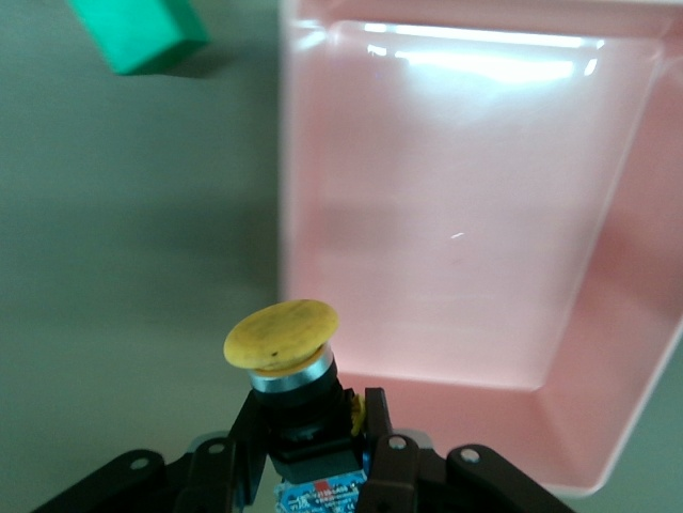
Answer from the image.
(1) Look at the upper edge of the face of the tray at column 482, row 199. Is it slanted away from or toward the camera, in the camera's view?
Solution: Toward
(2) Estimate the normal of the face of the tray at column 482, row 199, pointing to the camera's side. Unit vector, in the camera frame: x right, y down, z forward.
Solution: x=-0.08, y=0.44, z=-0.90
